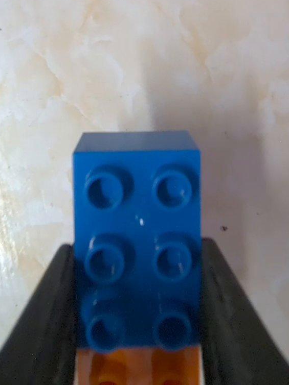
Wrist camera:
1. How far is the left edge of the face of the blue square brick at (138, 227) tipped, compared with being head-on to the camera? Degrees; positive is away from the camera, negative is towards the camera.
-1
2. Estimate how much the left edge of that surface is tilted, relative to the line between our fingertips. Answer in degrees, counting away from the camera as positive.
-2
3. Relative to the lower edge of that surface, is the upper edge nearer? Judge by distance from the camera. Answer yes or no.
Yes.
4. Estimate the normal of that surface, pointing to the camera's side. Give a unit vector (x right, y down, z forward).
x=0.04, y=0.26, z=-0.96
